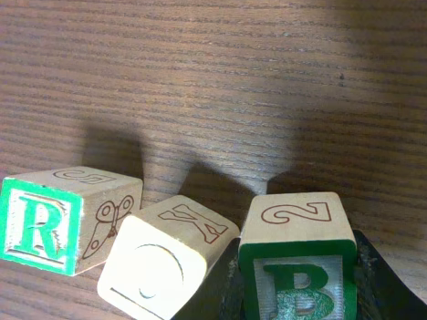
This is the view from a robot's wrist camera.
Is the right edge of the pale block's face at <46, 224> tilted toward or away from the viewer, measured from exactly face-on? Toward
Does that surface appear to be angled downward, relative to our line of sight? Yes
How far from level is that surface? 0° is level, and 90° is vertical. 2°
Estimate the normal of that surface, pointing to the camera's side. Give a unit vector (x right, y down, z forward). (-0.37, 0.10, -0.92)
